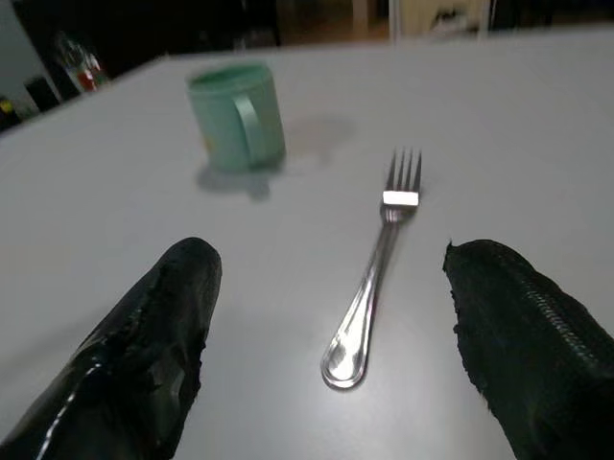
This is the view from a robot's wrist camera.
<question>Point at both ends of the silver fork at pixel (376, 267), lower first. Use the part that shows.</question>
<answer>(334, 388) and (415, 150)</answer>
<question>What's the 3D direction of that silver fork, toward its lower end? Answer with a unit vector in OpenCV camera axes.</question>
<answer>x=-0.36, y=0.64, z=-0.68</answer>
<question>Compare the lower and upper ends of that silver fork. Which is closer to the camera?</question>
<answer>the lower end</answer>
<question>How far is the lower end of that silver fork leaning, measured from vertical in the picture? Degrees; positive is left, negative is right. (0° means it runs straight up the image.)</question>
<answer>19</answer>
